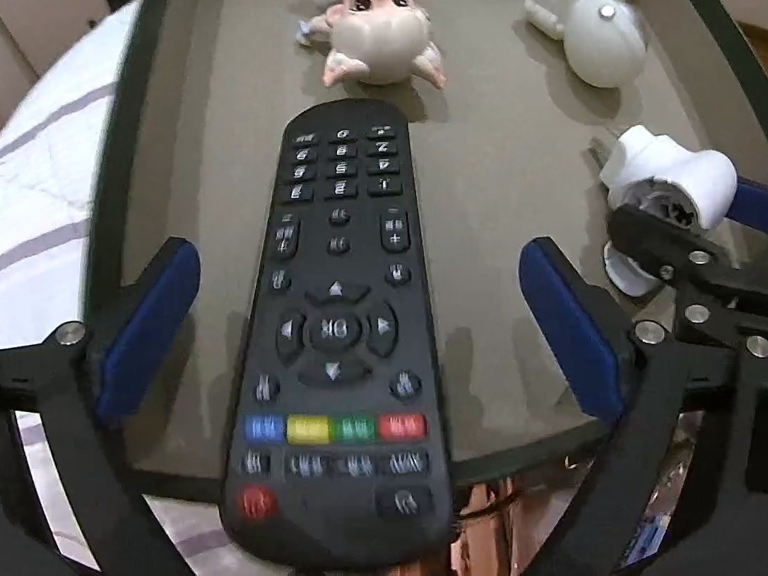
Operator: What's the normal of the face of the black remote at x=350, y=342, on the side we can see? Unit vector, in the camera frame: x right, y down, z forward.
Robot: (0.02, -0.54, -0.84)
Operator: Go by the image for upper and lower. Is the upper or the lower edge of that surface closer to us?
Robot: lower
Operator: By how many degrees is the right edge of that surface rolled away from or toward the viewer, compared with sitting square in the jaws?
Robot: toward by 2 deg
